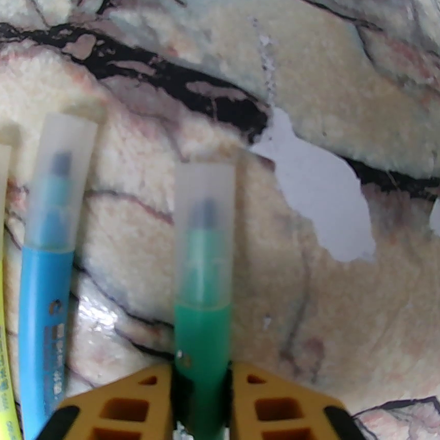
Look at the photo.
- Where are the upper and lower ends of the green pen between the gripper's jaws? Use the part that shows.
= (205, 163) and (202, 439)
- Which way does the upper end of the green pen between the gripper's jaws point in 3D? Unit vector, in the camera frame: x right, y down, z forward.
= [0.01, -1.00, -0.01]
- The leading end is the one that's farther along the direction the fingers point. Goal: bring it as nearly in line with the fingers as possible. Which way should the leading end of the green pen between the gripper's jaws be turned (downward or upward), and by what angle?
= Turn it downward by 57°.
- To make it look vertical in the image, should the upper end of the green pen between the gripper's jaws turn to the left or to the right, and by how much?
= Turn it to the left by 1°.
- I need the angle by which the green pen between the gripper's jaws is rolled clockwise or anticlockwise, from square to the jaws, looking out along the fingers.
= Clockwise by 1°.
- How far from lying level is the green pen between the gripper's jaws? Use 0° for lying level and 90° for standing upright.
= 6°.
